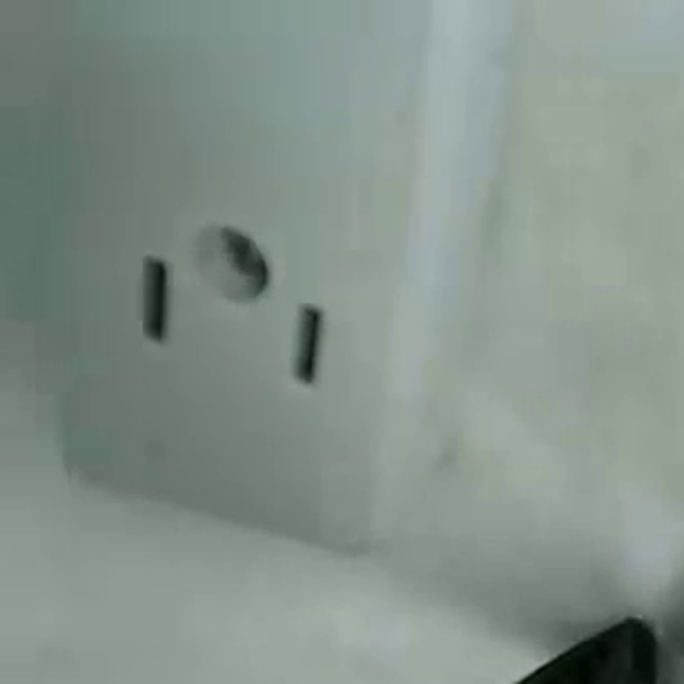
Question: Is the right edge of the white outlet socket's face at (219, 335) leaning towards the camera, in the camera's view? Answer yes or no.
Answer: Yes

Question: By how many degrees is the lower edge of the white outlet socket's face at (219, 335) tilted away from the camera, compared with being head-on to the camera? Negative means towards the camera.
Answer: 26

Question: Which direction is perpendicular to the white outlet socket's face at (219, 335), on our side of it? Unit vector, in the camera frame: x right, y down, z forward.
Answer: x=-0.34, y=0.39, z=-0.86

